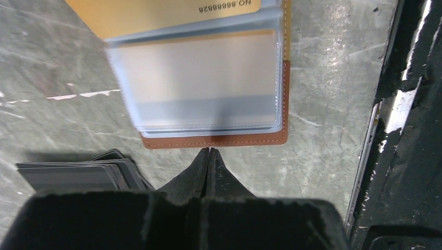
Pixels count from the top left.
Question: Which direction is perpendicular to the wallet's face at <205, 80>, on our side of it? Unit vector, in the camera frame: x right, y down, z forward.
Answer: x=-0.10, y=0.51, z=-0.85

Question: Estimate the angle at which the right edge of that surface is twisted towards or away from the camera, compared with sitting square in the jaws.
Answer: towards the camera by 6 degrees

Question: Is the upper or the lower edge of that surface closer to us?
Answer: the upper edge

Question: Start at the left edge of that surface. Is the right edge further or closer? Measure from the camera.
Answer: closer

